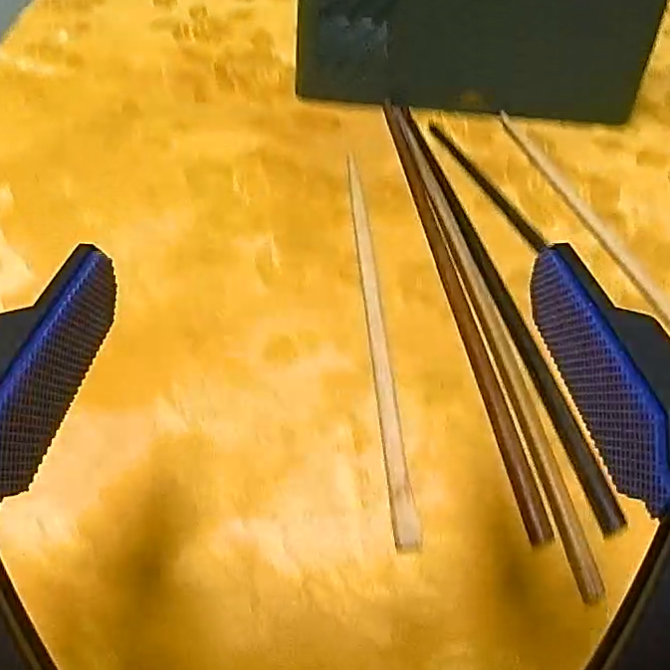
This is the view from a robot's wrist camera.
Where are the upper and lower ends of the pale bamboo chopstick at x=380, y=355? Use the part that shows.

x=351, y=155 and x=407, y=551

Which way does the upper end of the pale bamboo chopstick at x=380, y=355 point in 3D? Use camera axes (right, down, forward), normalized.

[-0.07, -0.82, 0.57]

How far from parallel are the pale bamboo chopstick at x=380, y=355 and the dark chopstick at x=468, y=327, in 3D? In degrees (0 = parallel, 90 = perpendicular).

4 degrees

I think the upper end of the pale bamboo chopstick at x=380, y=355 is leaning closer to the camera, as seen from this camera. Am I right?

Nope

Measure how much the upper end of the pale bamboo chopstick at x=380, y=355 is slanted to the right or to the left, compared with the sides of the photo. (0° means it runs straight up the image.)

Left by 8 degrees

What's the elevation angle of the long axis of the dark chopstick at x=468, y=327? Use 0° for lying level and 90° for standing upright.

1 degree

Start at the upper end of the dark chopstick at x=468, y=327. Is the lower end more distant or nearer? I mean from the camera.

Nearer

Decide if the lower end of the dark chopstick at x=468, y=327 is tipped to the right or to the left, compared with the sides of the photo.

Right

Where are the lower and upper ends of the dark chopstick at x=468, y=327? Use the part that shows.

x=542, y=544 and x=386, y=107

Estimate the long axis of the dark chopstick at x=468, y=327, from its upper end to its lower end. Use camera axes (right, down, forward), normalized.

[0.14, 0.81, -0.56]

